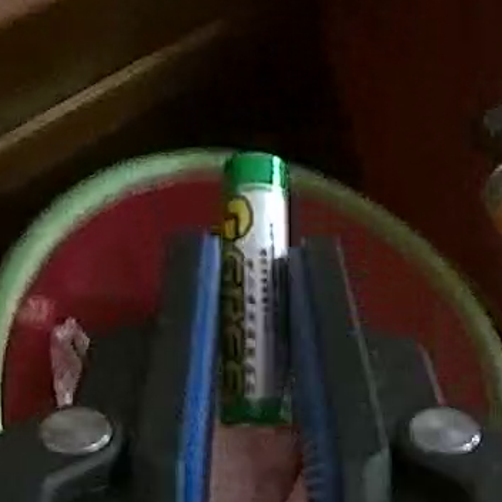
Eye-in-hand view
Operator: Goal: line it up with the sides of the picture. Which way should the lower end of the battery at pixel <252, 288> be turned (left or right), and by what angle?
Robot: turn it right by 1 degree
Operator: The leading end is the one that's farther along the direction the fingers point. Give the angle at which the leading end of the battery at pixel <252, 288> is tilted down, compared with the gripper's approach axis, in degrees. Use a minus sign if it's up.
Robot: -30
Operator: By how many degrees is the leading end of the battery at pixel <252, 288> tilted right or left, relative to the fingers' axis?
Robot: right by 1 degree
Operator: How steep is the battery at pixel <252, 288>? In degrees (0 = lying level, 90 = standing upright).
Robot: 7 degrees
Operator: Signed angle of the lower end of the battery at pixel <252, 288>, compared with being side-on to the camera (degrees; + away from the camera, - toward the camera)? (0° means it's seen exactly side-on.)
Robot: -29
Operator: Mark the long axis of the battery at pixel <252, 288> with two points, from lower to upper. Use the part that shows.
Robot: <250, 424> and <254, 151>
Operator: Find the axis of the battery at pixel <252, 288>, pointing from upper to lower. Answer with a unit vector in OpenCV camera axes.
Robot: (-0.01, 0.86, -0.51)
